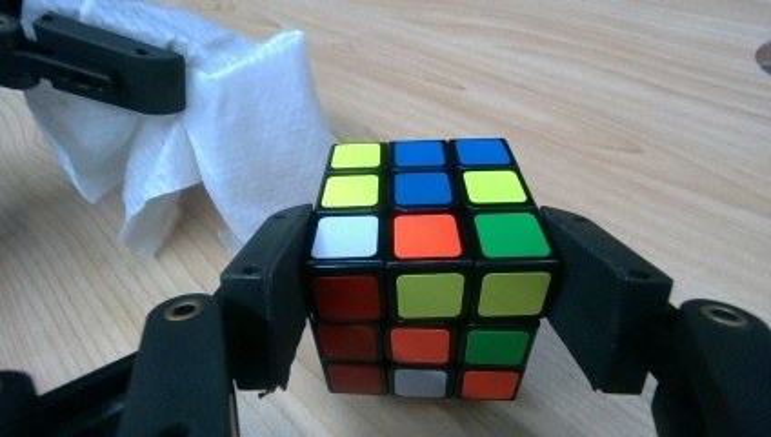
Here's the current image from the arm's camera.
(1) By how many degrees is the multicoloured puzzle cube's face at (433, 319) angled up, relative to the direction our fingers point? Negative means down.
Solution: -20
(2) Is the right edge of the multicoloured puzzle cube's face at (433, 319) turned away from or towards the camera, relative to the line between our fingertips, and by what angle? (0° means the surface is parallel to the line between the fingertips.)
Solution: towards the camera by 2 degrees
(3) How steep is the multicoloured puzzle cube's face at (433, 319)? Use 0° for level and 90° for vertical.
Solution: 76 degrees
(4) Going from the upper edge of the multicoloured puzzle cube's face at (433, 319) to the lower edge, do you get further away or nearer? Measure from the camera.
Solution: further away
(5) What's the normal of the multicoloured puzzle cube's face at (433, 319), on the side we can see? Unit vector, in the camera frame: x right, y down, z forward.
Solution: x=-0.03, y=0.62, z=-0.78
